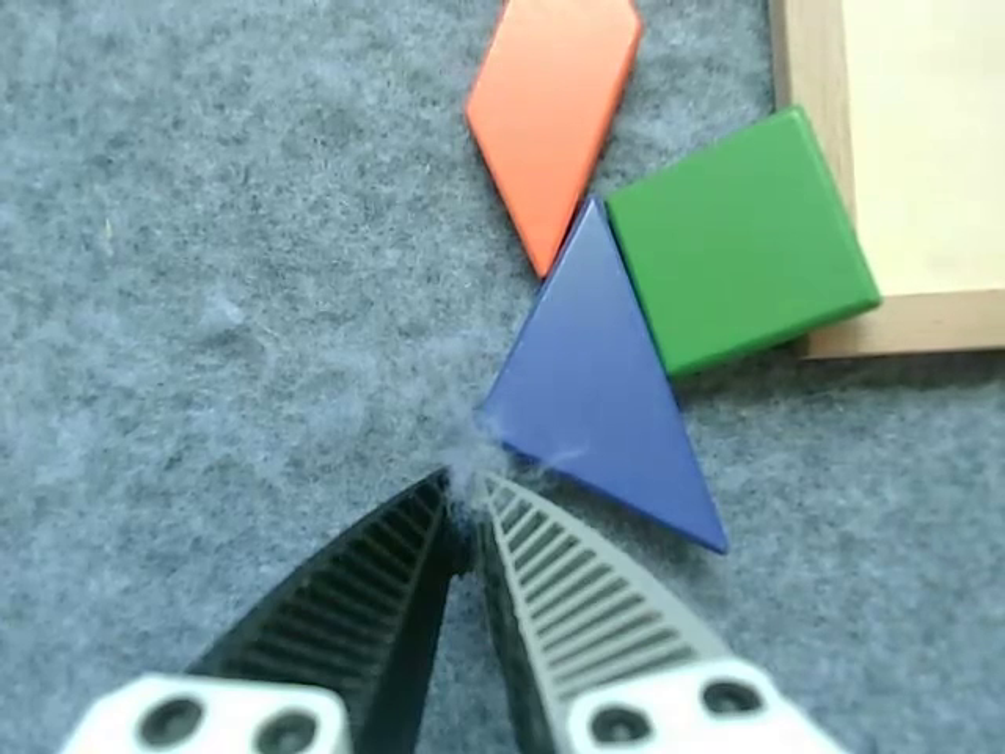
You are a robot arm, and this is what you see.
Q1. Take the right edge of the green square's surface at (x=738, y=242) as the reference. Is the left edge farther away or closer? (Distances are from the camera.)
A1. Farther away

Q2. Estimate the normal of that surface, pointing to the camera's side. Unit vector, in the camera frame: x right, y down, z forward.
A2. (-0.45, -0.03, -0.89)

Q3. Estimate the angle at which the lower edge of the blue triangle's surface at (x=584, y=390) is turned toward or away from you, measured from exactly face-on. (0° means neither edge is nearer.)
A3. Toward by 5°

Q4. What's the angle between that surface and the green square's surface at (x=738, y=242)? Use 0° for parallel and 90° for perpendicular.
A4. 26°

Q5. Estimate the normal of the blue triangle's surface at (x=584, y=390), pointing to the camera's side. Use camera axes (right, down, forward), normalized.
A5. (-0.02, -0.10, -0.99)

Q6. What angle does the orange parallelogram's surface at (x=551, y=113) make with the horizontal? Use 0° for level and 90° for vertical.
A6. 2°

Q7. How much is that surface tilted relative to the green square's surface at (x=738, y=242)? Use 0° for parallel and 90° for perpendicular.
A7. 20°

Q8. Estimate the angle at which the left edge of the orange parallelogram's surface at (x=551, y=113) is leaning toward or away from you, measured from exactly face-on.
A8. Away by 3°

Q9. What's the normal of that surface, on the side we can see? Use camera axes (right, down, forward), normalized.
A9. (-0.11, -0.05, -0.99)

